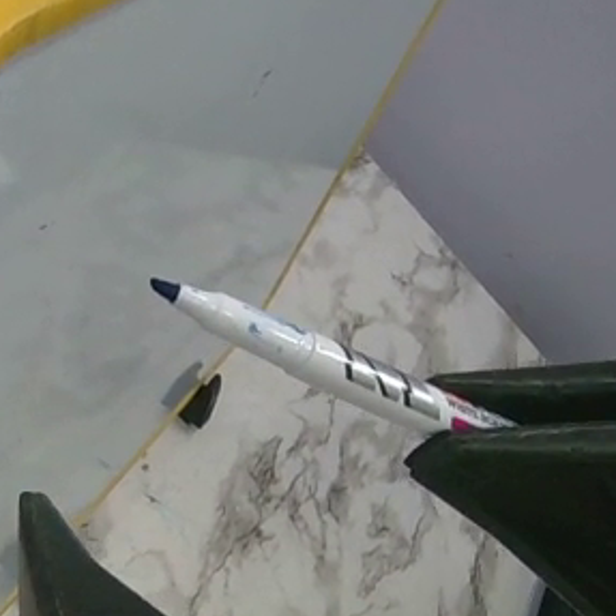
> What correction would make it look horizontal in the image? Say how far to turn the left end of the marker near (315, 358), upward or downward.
Turn it 25° down.
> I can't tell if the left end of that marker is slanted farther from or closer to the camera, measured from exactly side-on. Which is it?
Closer.
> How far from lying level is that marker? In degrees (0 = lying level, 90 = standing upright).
5°.
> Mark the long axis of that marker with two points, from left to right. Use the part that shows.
(150, 282) and (501, 445)
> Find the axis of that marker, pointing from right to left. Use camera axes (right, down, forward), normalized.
[-0.77, -0.40, -0.49]
